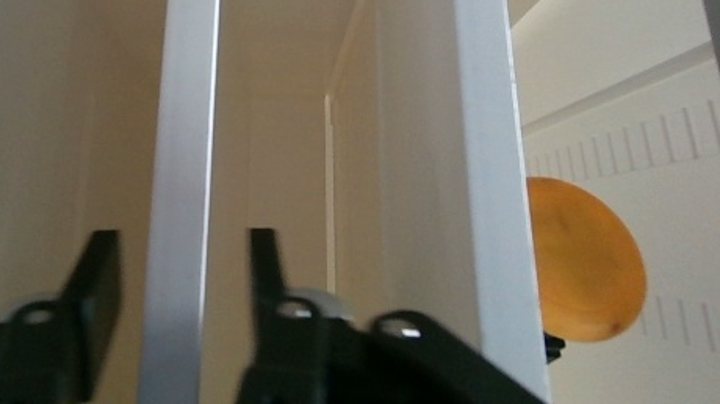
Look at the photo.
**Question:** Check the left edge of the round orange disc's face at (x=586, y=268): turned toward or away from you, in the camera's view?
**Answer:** Toward me

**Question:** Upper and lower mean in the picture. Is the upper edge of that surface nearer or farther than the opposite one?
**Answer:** Farther

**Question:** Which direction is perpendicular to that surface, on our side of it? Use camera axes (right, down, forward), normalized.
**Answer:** (0.09, -0.28, -0.96)

